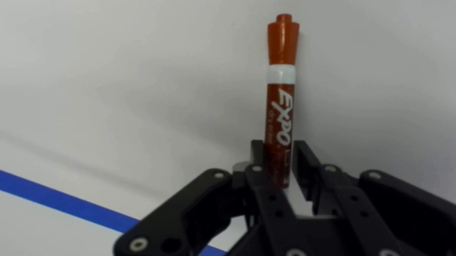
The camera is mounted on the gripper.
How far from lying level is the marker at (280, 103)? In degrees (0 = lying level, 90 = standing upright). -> 17 degrees
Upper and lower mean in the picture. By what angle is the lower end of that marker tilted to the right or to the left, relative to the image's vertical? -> Left by 2 degrees
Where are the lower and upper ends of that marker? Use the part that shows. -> (276, 187) and (284, 14)
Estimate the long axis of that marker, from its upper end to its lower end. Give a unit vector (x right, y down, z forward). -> x=-0.01, y=0.98, z=0.18
